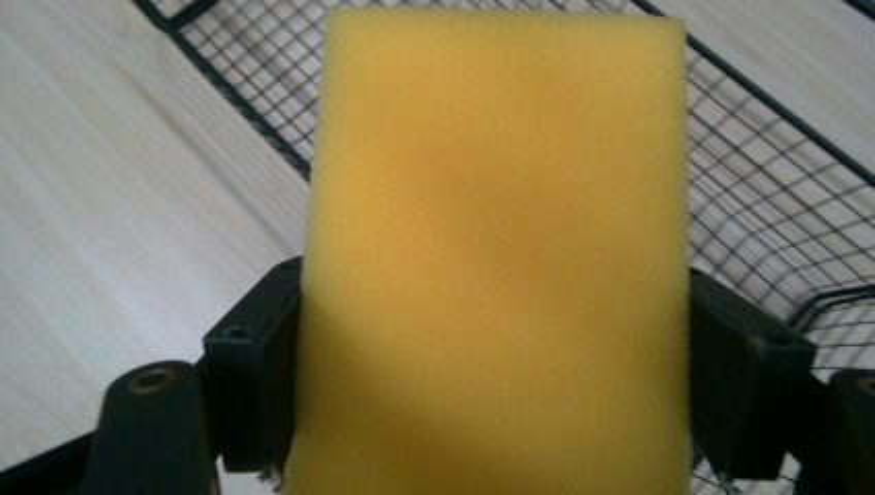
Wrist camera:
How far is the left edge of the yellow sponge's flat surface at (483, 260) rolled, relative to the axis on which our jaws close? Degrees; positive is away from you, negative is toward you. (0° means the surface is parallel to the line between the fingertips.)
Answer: 2
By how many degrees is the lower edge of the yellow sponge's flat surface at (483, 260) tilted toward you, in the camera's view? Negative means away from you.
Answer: 1
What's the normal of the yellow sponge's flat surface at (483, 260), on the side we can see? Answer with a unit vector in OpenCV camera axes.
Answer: (-0.02, -0.04, -1.00)
